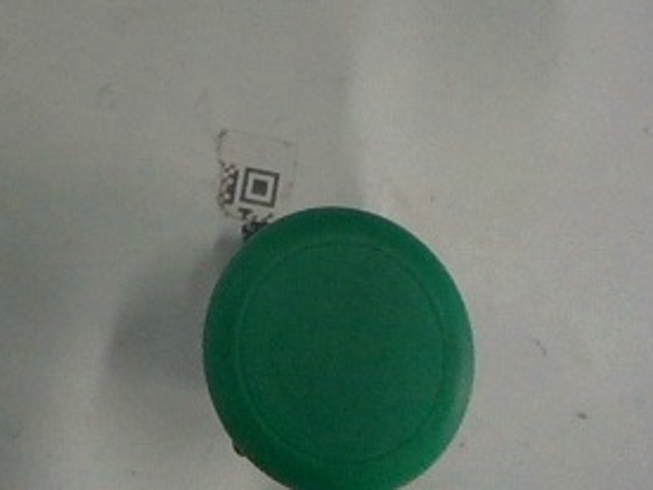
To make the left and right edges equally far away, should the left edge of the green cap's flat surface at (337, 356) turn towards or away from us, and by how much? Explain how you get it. Normal (right, down, forward): [0.09, -0.10, -0.99]
Result: turn it away from us by 6°
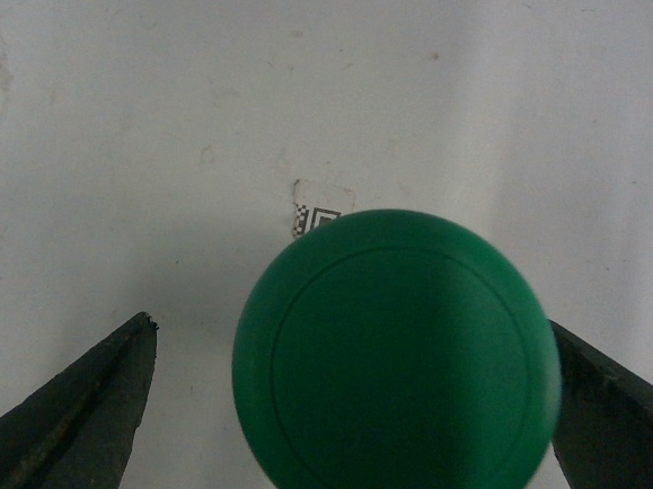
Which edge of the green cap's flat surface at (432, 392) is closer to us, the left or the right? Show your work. Normal (right, down, forward): [0.08, -0.04, -1.00]
Result: left
